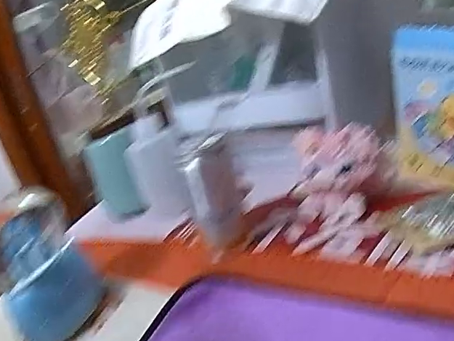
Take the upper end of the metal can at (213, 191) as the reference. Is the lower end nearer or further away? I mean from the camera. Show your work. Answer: Ends: lower (226, 246); upper (202, 136)
Axis, upper to lower (right, down, forward): (0.22, 0.95, 0.21)
Result: further away
